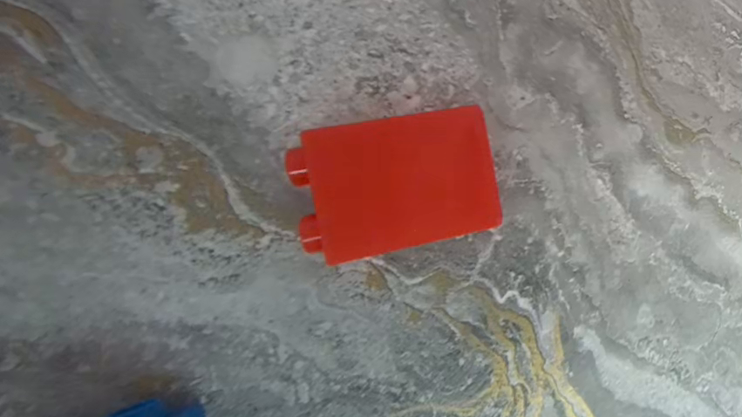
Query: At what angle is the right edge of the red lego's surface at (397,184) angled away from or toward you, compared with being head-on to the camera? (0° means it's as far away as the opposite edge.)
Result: 10 deg toward
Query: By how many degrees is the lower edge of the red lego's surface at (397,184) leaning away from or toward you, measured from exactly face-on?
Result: 2 deg away
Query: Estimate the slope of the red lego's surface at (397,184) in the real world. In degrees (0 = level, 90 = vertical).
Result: 1 deg
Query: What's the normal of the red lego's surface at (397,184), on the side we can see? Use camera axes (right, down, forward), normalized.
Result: (-0.20, 0.07, -0.98)
